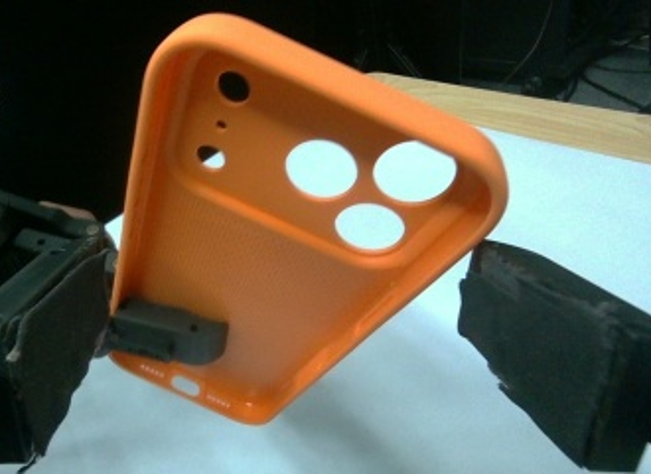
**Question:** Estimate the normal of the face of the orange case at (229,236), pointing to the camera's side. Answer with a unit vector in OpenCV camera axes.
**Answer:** [-0.15, 0.63, -0.76]

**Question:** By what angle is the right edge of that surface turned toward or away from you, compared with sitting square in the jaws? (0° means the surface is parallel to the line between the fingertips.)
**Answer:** Toward by 17°

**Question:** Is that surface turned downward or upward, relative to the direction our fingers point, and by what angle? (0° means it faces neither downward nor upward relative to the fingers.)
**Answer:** Down by 23°

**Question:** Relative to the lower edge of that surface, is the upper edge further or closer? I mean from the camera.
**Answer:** Closer

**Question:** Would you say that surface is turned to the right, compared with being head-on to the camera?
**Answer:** No

